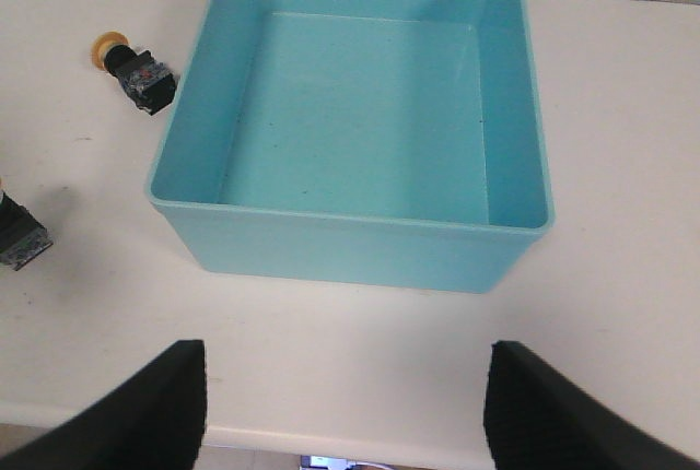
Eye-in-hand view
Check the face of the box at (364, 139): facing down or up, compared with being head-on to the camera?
Up.

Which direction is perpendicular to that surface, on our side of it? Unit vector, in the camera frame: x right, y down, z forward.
(0.03, -0.51, -0.86)

